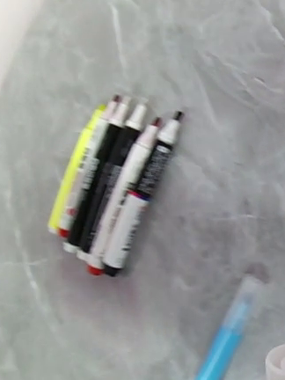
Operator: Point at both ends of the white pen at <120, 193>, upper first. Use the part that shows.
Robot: <158, 117> and <88, 272>
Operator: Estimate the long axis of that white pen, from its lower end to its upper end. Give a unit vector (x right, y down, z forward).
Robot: (0.43, -0.90, -0.08)
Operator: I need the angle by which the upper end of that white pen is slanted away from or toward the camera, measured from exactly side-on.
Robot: 7 degrees toward
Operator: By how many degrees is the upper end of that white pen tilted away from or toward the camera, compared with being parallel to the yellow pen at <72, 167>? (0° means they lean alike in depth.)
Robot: 1 degree toward
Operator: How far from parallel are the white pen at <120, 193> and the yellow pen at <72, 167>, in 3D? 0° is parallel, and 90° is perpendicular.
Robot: 3 degrees
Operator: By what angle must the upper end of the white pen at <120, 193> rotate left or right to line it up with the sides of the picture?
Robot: Turn it 24 degrees left
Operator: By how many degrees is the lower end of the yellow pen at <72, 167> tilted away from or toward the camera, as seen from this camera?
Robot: 4 degrees away
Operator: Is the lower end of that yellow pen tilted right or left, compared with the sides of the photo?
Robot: Left
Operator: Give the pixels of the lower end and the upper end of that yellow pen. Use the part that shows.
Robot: <50, 232> and <100, 104>
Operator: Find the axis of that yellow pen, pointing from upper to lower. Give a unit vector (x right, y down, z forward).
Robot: (-0.38, 0.92, 0.06)
